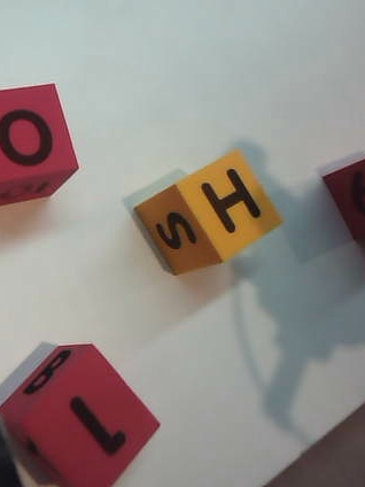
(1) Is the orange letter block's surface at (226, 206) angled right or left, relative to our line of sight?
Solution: Right
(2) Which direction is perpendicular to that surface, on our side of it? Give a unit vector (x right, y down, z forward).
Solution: (0.52, -0.19, -0.84)
